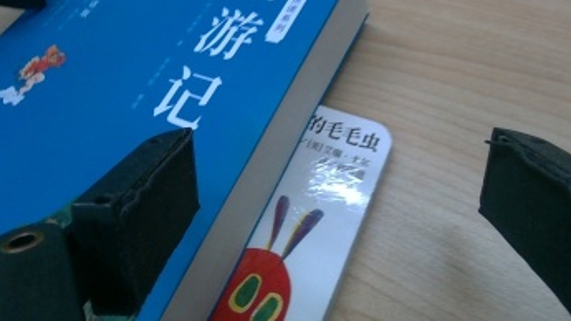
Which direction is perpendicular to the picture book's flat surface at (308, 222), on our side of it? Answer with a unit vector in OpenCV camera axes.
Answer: (-0.23, -0.39, -0.89)
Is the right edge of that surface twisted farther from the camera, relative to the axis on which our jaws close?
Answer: no
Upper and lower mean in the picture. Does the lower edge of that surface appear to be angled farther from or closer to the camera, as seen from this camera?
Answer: closer
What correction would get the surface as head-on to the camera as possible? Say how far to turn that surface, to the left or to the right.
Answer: turn it 10° right
